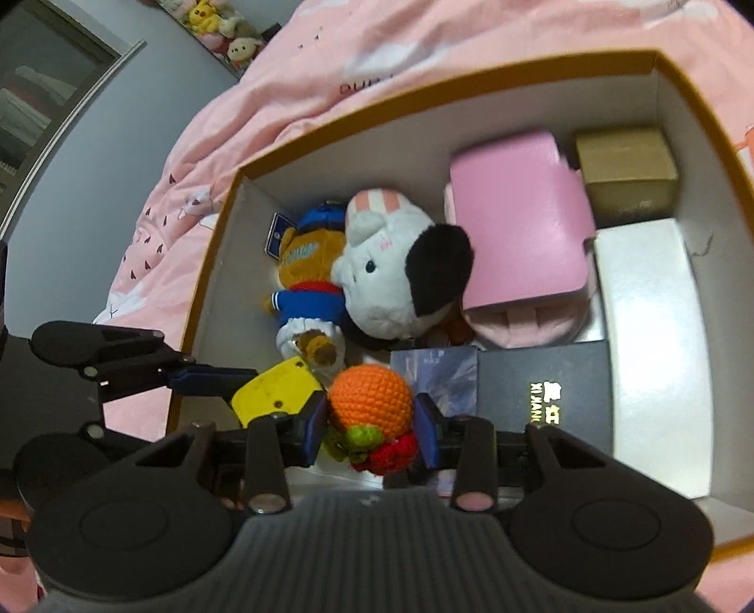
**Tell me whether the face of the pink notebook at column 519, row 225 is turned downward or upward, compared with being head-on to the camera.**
Up

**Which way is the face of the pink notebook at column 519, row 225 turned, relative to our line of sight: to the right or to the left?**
Left

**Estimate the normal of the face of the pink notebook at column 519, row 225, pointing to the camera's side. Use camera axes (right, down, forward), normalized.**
(-0.55, -0.24, -0.80)

